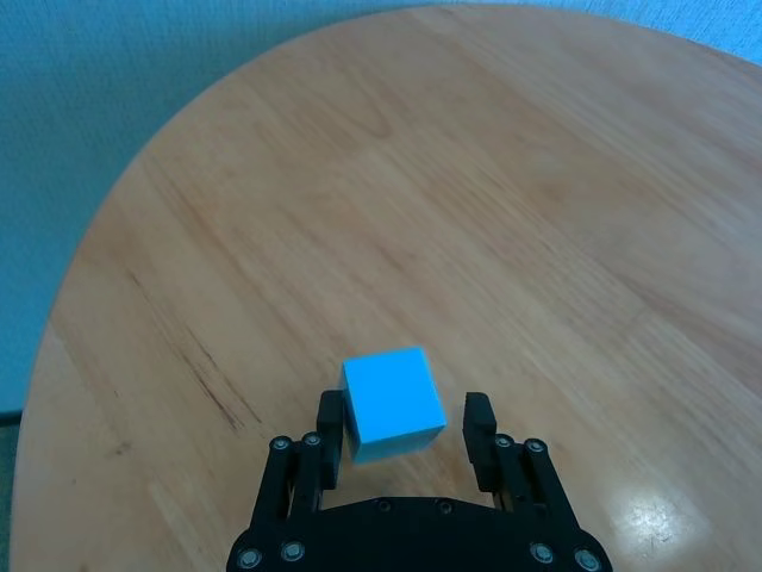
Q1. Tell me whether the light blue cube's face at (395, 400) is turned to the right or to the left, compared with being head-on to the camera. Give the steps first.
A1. Normal (right, down, forward): (0.11, -0.54, -0.83)
Result: right

